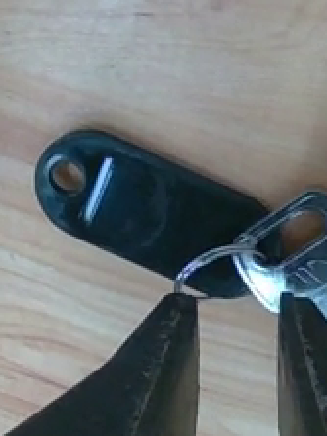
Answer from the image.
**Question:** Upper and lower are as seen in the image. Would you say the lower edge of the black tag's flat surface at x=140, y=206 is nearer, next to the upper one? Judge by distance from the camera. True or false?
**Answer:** False.

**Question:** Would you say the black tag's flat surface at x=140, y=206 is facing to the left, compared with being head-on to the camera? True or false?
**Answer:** True.

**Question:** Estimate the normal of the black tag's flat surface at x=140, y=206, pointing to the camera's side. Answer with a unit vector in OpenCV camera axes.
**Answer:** [-0.25, 0.39, -0.88]

